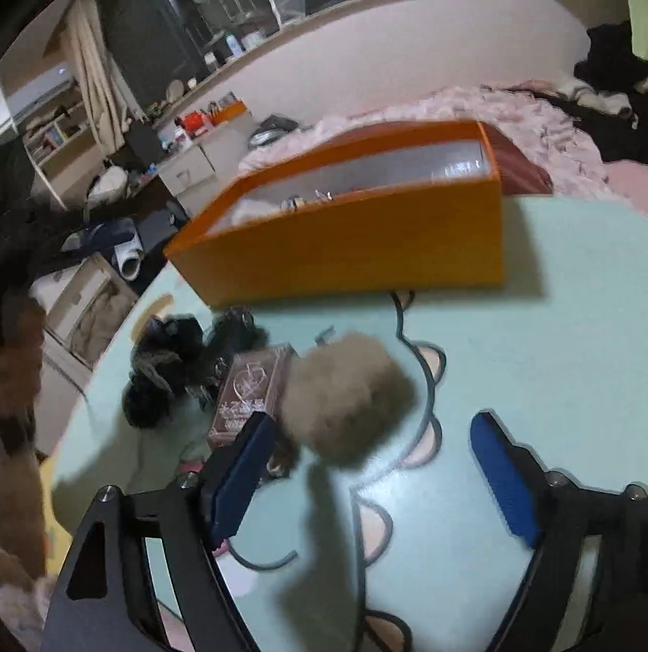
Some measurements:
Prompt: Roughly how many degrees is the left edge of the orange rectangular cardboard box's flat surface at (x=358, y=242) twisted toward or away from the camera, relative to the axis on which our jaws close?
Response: 13° away

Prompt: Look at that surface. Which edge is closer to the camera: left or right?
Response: right

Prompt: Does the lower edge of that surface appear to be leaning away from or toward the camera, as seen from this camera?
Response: away

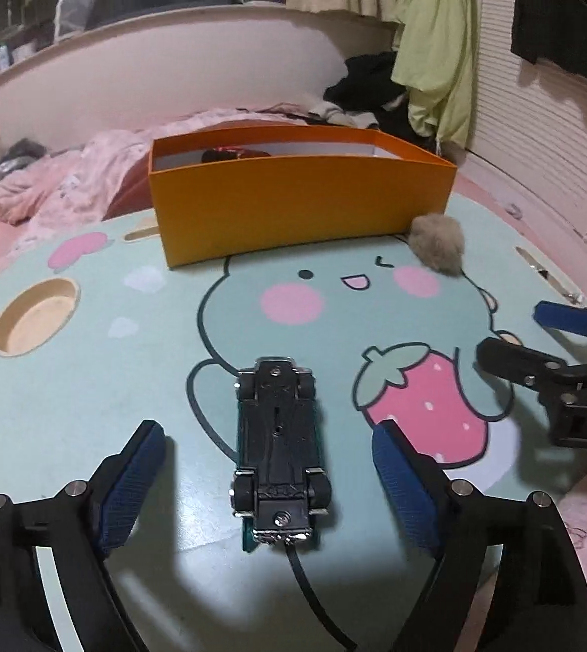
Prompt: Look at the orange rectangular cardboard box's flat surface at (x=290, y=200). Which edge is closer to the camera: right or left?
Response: left

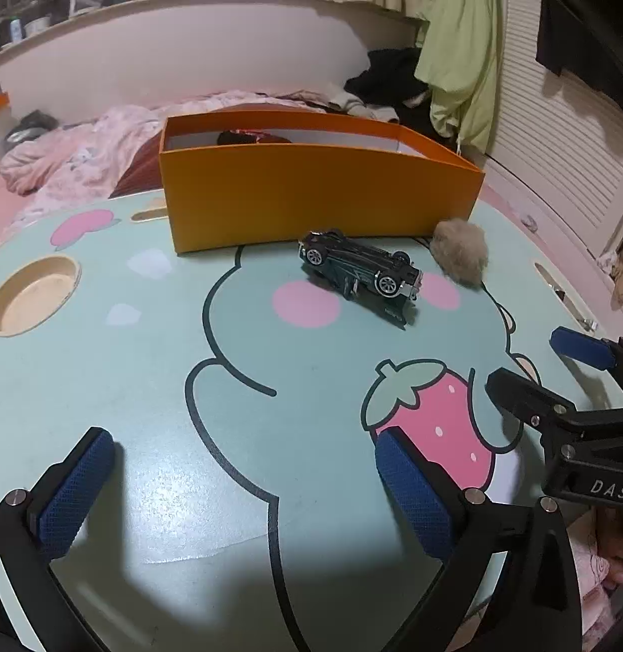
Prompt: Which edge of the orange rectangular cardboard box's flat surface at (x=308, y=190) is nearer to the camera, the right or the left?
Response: left

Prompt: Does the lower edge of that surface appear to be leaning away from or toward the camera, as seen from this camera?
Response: away

